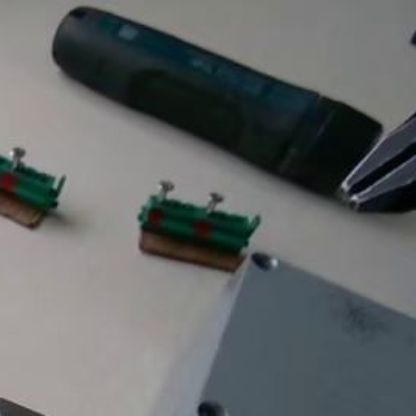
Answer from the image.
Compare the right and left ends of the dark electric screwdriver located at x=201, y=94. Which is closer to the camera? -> Right
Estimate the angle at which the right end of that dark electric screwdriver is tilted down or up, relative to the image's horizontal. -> 24 degrees down
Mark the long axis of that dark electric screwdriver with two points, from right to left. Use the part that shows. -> x=360, y=164 and x=56, y=30
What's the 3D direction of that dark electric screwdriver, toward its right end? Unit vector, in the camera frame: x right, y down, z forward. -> x=0.87, y=0.49, z=-0.07
